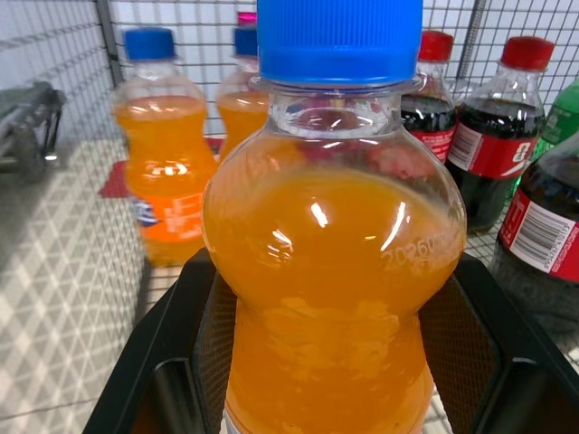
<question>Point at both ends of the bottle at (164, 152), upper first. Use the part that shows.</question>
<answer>(151, 27) and (176, 264)</answer>
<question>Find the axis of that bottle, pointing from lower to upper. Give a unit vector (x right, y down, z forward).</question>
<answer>x=0.00, y=-0.95, z=-0.32</answer>
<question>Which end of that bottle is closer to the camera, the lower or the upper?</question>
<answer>The upper end.</answer>
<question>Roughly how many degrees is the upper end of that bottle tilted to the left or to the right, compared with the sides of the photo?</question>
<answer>To the left by 6 deg.</answer>
